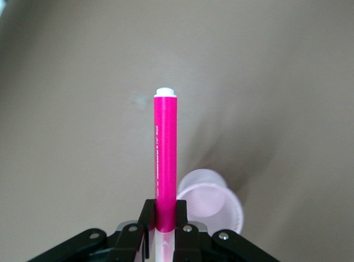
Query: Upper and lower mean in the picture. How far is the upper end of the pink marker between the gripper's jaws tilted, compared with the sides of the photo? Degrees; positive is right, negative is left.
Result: 0
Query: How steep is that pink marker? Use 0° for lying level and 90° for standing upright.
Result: 6 degrees
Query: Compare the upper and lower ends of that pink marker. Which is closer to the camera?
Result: upper
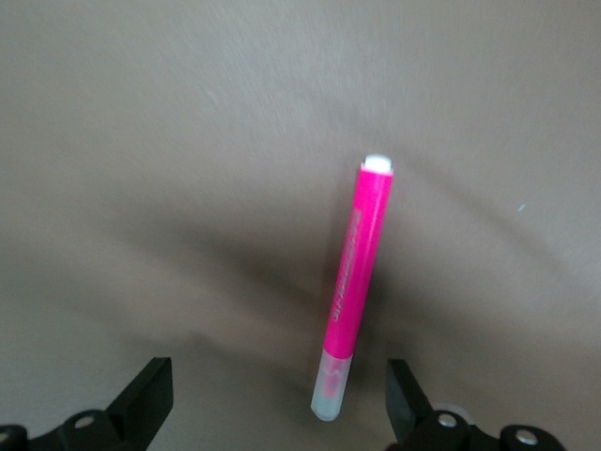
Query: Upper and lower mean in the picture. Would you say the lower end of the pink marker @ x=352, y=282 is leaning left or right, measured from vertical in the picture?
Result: left
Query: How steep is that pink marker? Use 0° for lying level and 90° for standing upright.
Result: 1 degree
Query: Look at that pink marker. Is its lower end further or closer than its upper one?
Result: further
